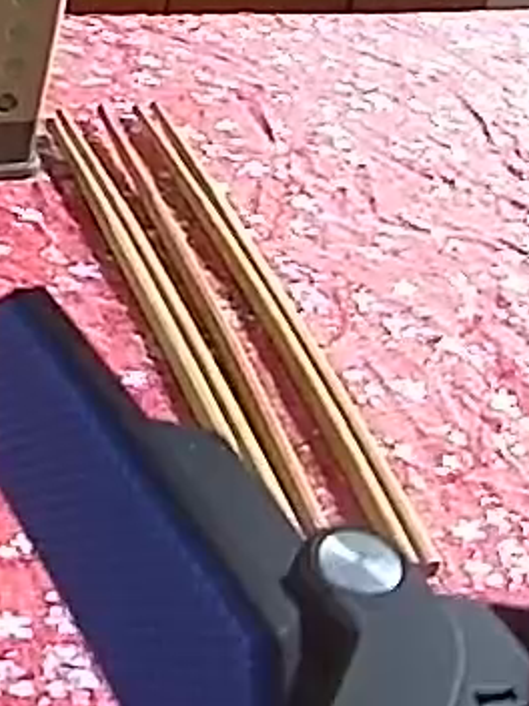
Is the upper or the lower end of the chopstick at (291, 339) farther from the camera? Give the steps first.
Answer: Ends: lower (421, 572); upper (144, 111)
Axis, upper to lower (right, down, forward): x=0.39, y=0.61, z=-0.68
Result: Upper
